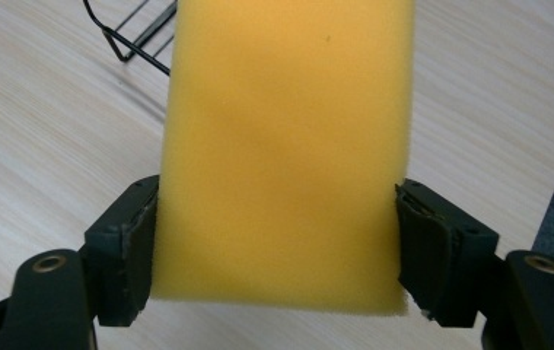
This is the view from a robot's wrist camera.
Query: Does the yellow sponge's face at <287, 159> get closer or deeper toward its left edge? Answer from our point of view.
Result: Closer
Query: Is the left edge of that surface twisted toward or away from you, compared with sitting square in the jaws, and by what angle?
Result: 0 deg
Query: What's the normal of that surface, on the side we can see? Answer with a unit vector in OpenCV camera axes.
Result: [0.11, -0.05, -0.99]
